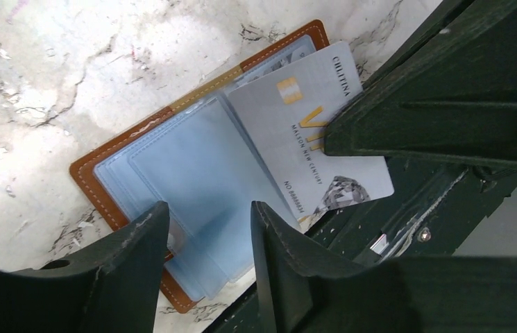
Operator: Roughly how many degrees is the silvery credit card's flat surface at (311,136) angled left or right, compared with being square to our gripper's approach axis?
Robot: left by 7°
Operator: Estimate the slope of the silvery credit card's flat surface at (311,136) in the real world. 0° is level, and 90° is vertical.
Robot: 36°
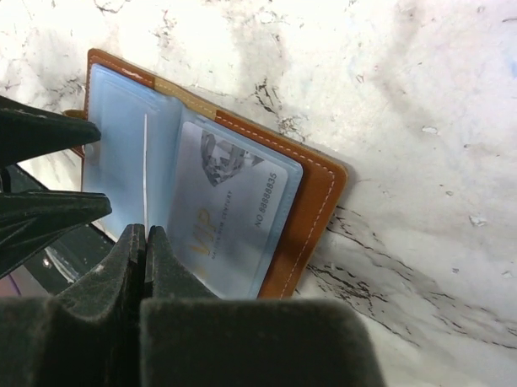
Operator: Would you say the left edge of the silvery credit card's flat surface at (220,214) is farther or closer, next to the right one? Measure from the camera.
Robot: farther
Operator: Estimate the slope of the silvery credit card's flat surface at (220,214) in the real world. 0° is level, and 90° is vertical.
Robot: 1°
